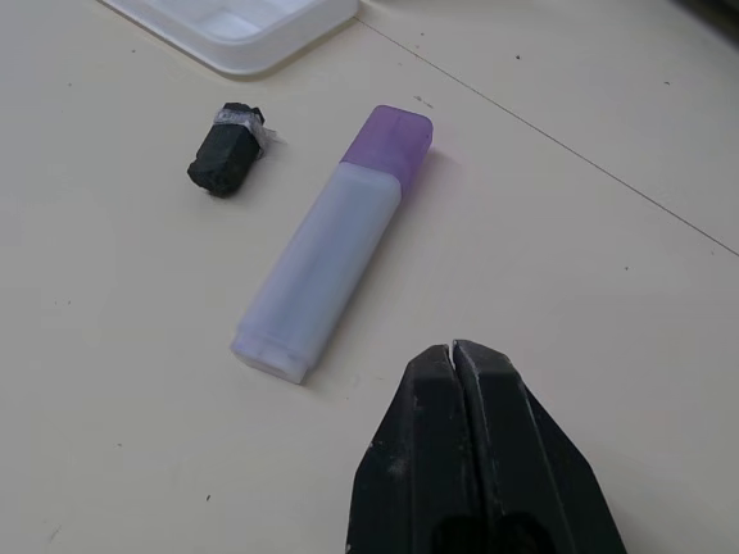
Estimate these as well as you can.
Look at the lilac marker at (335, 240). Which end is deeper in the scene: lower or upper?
upper
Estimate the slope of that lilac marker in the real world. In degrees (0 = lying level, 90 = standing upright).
3°
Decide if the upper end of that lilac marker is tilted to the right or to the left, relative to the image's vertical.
right
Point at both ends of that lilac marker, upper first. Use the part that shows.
(408, 106) and (263, 371)
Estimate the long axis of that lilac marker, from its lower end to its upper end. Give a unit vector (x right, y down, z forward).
(0.38, -0.79, 0.47)
